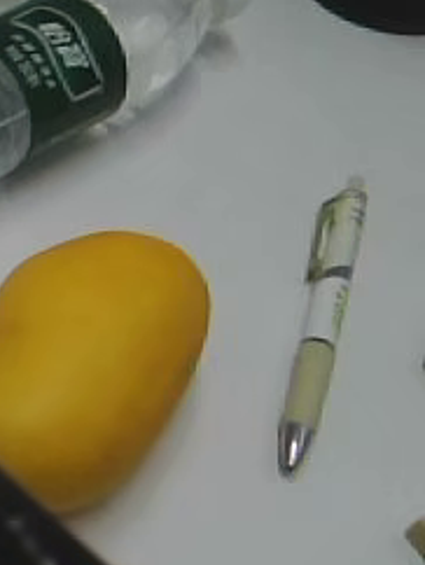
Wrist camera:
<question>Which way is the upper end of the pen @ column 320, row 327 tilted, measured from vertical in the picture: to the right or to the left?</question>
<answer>to the right</answer>
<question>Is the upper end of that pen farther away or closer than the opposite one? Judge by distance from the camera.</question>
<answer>farther away</answer>
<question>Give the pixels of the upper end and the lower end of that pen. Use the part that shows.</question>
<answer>column 350, row 177 and column 290, row 476</answer>
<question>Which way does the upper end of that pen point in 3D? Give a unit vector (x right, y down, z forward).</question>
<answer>(0.19, -0.70, 0.69)</answer>
